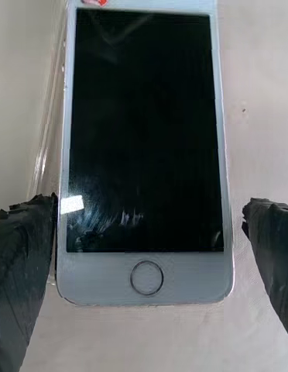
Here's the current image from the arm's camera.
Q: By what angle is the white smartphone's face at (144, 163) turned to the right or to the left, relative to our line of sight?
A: To the right by 10 degrees
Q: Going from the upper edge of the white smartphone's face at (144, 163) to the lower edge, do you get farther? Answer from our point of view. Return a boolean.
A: False
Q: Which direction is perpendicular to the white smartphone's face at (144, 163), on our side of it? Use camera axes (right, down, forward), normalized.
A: (0.17, -0.16, -0.97)
